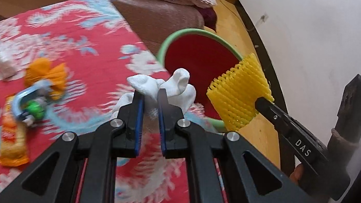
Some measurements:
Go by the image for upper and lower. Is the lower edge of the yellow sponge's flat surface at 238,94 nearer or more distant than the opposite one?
More distant.

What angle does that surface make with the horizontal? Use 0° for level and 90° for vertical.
48°.

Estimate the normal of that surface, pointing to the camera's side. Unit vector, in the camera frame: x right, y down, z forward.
x=0.01, y=0.27, z=-0.96

